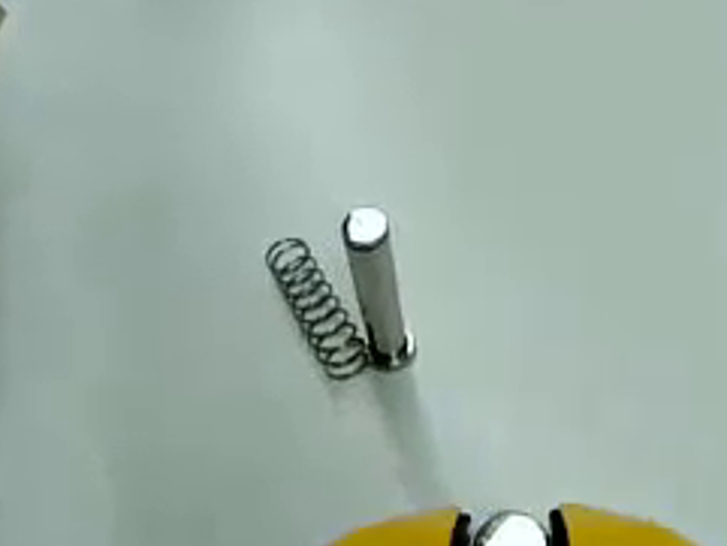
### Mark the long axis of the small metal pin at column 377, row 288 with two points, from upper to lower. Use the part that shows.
column 360, row 208 and column 395, row 368

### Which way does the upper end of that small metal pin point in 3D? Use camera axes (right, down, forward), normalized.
(-0.14, -0.63, -0.76)

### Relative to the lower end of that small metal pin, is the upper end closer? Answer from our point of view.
yes

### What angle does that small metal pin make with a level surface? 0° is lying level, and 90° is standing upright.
89 degrees

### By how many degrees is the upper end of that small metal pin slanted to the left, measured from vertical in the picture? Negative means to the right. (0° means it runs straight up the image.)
12

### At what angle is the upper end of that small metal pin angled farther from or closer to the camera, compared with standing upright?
1 degree farther

